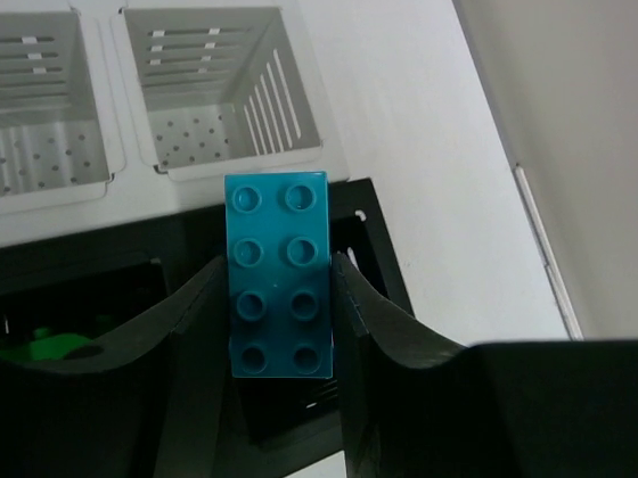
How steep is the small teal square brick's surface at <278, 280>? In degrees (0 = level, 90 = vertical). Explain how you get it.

Normal (right, down, forward): x=0.03, y=0.06, z=-1.00
Up: x=0.39, y=-0.20, z=-0.90
Result: 26°.

